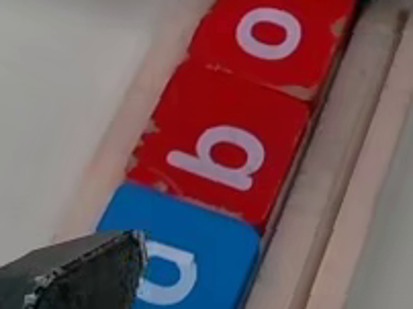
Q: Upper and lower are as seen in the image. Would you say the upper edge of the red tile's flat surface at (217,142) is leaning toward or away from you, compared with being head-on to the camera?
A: Away from me
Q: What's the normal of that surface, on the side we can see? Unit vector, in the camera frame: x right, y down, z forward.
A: [-0.02, -0.46, -0.89]
